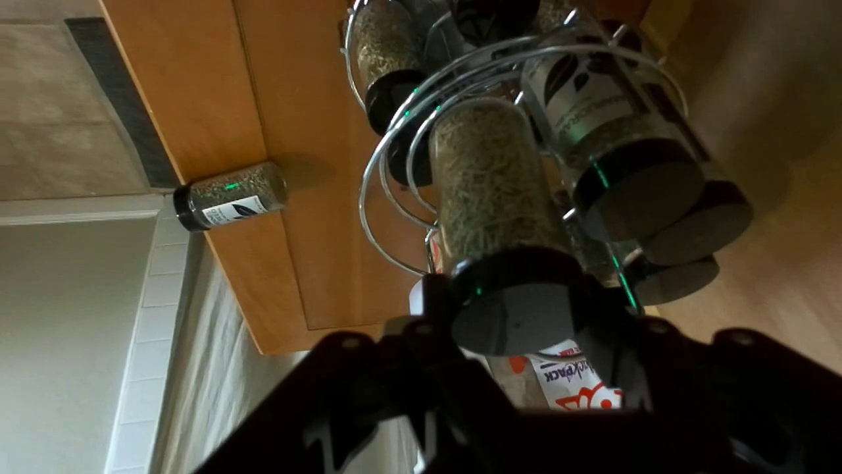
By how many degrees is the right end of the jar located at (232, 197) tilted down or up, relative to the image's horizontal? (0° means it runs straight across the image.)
15 deg up
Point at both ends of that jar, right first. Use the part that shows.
(285, 183) and (176, 212)
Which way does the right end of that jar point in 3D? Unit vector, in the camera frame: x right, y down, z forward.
(0.97, -0.25, -0.05)
